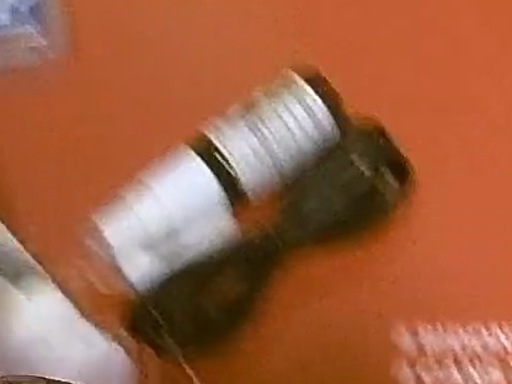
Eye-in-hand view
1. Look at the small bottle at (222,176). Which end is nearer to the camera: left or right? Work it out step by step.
Ends: right (328,82); left (113,267)
Axis, left to right (right, down, forward): [0.74, -0.63, 0.24]
Result: The left end
